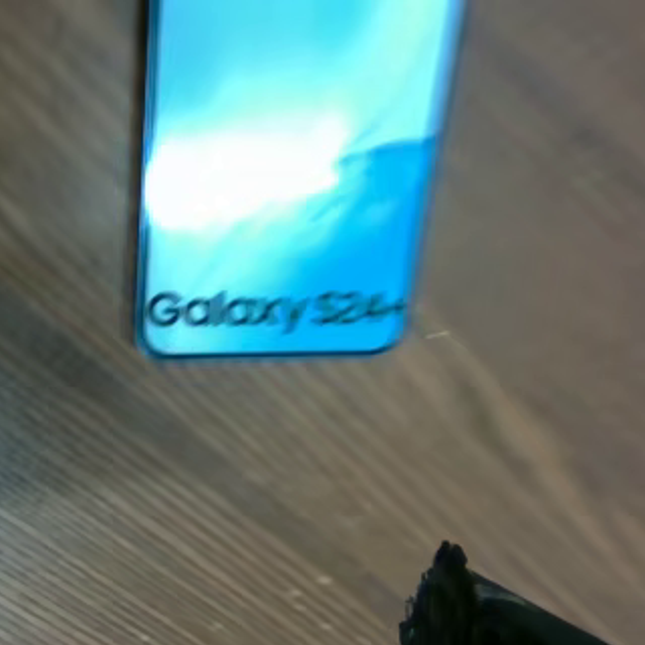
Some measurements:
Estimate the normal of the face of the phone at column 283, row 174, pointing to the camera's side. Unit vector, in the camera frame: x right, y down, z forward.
x=0.42, y=0.27, z=-0.87

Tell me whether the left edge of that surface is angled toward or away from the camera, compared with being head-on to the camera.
toward

